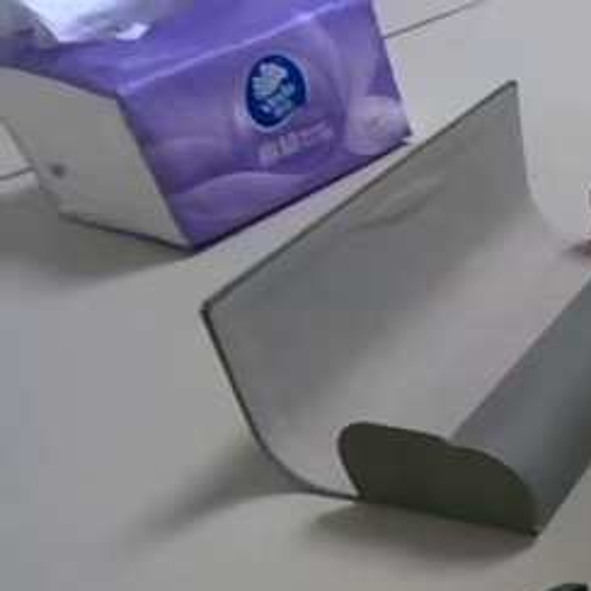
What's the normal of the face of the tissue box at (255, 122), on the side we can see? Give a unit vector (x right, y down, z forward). x=0.59, y=0.19, z=-0.79
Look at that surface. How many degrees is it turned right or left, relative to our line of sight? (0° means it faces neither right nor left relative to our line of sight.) 35° right
